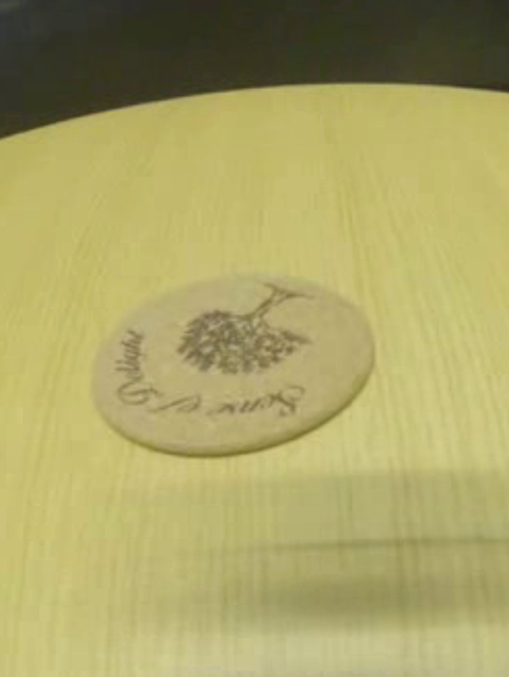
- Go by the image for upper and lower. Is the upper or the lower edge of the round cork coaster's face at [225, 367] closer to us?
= Lower
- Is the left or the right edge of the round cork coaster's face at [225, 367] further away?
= Left
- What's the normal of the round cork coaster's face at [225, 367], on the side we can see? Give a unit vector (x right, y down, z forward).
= (-0.14, -0.72, -0.68)
